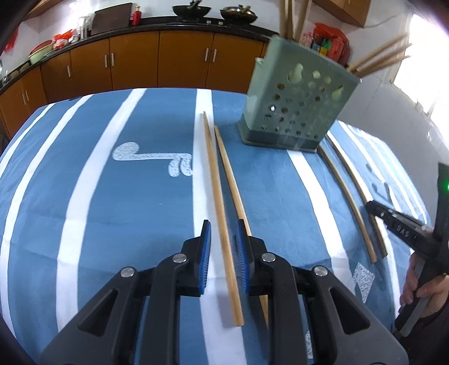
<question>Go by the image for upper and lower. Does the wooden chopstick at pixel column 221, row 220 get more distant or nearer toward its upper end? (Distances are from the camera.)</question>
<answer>more distant</answer>
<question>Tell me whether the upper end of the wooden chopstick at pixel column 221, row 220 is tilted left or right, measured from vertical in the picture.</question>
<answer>left</answer>
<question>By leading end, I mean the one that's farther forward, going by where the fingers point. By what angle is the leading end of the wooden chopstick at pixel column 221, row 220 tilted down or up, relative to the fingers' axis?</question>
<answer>up by 38°</answer>
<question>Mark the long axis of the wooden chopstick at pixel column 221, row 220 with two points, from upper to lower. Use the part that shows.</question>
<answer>column 205, row 111 and column 240, row 326</answer>
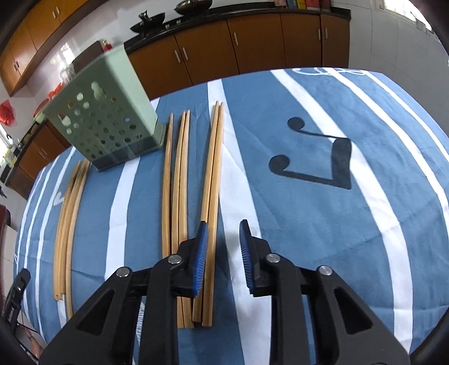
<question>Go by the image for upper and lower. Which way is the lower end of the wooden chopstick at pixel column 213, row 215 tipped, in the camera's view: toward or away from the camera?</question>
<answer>toward the camera</answer>
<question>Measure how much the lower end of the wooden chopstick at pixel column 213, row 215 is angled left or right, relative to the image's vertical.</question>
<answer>left by 4°</answer>
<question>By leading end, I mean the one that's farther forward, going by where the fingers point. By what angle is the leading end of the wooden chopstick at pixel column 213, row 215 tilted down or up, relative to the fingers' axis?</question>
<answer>up by 42°</answer>
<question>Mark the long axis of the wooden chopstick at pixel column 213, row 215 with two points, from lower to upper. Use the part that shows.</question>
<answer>column 206, row 326 and column 222, row 103</answer>
